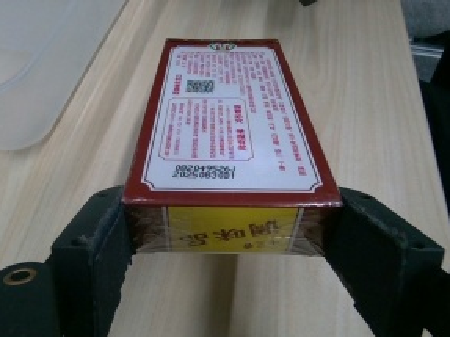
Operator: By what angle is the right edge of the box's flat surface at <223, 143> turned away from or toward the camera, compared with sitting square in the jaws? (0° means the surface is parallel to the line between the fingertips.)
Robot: 1° toward
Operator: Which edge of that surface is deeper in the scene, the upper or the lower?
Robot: upper
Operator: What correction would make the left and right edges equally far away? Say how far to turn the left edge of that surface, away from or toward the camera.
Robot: turn it 3° away from the camera
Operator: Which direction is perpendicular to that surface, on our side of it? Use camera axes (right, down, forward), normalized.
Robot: (0.04, -0.72, -0.69)
